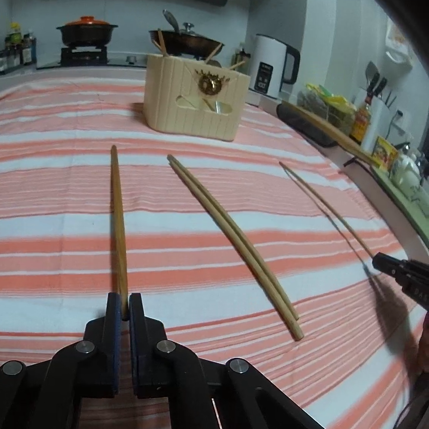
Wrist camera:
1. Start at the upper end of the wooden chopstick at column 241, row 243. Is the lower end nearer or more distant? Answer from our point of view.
Nearer
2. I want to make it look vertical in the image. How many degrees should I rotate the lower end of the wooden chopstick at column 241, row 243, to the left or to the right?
Turn it to the left by 37 degrees
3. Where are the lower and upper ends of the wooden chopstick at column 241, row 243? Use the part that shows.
column 302, row 338 and column 167, row 156
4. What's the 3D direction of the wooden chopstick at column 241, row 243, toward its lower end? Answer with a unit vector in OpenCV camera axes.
x=0.54, y=0.65, z=-0.53
